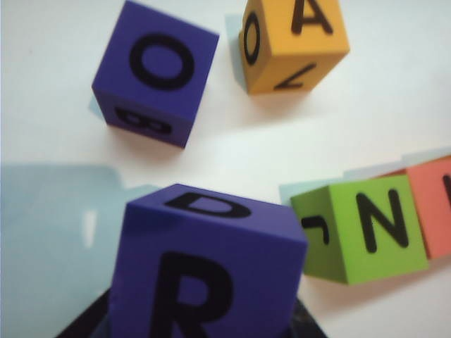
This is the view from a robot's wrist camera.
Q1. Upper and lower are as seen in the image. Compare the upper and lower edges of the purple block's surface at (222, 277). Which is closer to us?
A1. The upper edge

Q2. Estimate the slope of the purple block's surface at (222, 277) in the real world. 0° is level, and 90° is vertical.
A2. 25 degrees

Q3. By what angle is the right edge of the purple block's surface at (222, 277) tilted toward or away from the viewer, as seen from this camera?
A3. 6 degrees toward the viewer

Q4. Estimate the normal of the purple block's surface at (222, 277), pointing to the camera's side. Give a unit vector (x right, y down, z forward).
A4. (-0.08, 0.13, -0.99)

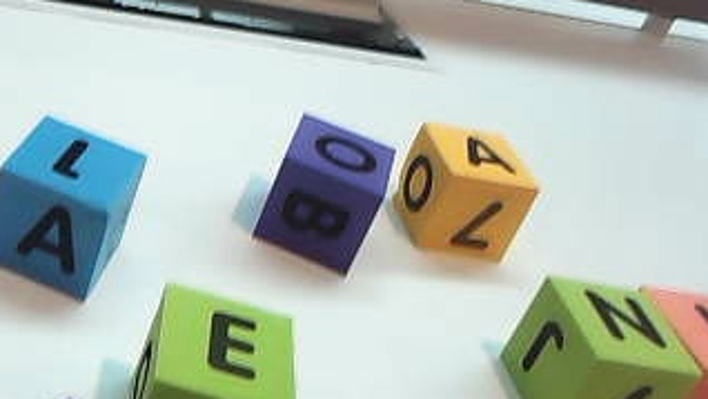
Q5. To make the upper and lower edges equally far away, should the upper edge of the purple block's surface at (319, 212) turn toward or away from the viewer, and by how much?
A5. Turn it 30 degrees away from the viewer

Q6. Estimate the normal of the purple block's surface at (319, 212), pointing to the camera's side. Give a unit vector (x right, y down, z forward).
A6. (-0.14, 0.48, -0.87)

